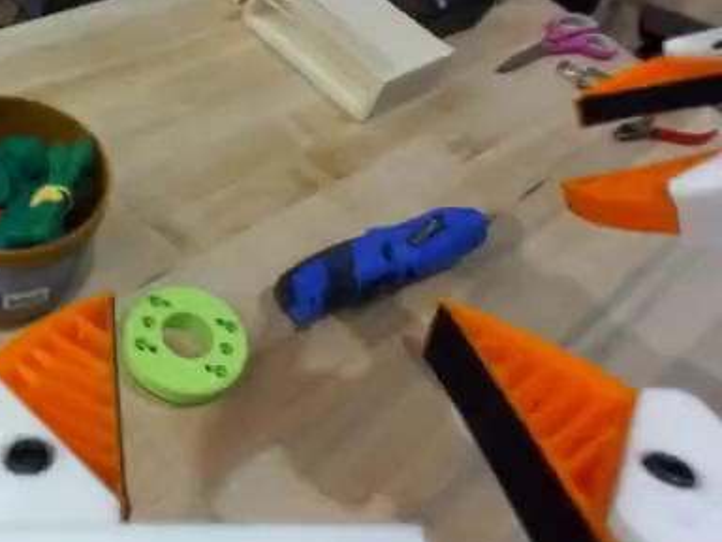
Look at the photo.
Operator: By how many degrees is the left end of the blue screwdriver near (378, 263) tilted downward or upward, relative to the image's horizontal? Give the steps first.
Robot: Ends: left (277, 302); right (490, 219)
Result: Downward by 21°.
